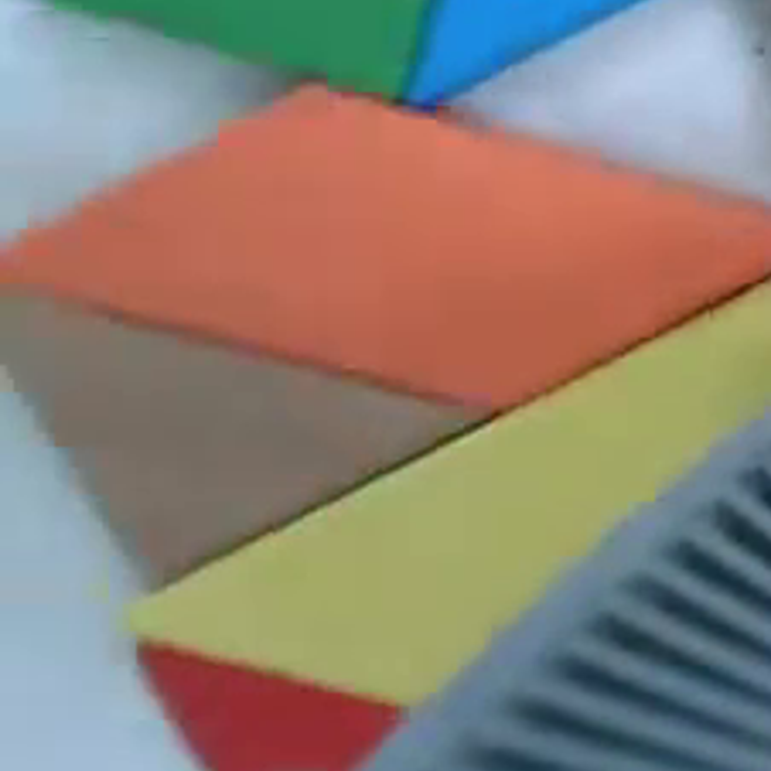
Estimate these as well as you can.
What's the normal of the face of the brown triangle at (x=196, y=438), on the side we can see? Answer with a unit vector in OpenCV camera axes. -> [-0.35, 0.33, -0.88]
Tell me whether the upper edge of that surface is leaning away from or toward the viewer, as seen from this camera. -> Toward
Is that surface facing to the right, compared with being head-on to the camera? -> Nope
